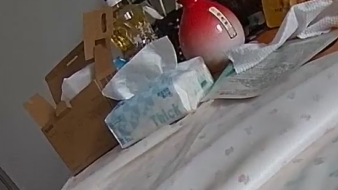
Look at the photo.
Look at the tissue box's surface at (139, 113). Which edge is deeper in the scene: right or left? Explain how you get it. Normal (right, down, forward): [-0.50, 0.33, -0.80]
Result: Left
